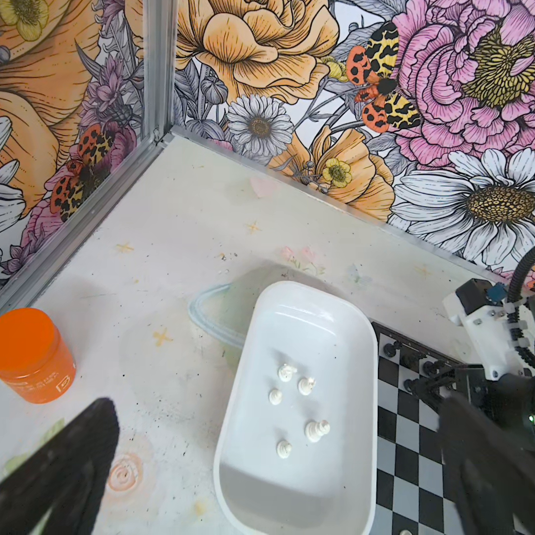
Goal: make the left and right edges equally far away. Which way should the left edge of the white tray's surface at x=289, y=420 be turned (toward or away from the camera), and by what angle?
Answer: turn it away from the camera by 18 degrees
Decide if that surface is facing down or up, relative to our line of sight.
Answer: up
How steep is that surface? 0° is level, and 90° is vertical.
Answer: 1 degree
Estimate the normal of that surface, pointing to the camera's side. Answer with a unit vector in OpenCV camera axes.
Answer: [0.25, -0.51, -0.82]
